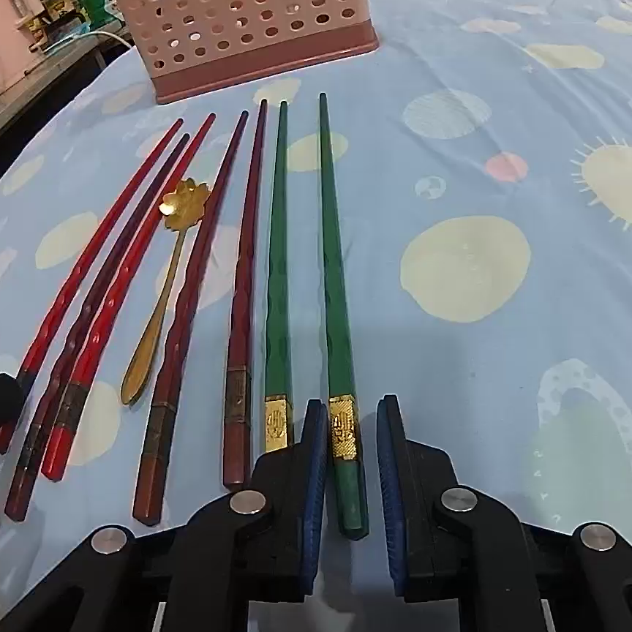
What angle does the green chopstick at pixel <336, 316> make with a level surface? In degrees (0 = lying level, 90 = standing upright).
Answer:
0 degrees
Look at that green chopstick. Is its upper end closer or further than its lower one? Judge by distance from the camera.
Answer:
further
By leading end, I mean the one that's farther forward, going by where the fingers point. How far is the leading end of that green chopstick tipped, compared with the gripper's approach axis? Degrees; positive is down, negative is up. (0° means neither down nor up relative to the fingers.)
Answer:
-36
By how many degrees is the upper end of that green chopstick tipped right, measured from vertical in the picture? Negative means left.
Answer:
-4
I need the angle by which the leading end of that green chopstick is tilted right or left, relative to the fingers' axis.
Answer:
6 degrees left
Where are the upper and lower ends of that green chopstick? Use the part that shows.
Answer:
<322, 93> and <354, 539>
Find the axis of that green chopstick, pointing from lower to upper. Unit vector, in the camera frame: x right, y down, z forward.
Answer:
x=-0.03, y=-0.79, z=0.61
